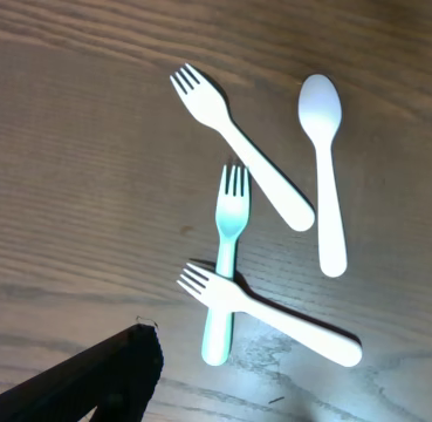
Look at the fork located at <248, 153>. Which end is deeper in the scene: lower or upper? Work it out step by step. Ends: upper <178, 69>; lower <310, 227>
Axis, lower to upper (right, down, forward): (-0.63, -0.77, 0.11)
Result: upper
